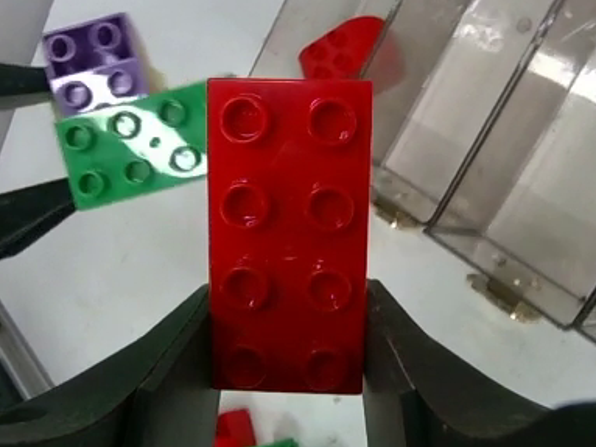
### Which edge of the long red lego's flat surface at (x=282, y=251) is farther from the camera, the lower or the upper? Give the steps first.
Normal (right, down, forward): (-0.09, 0.21, -0.97)
Result: lower

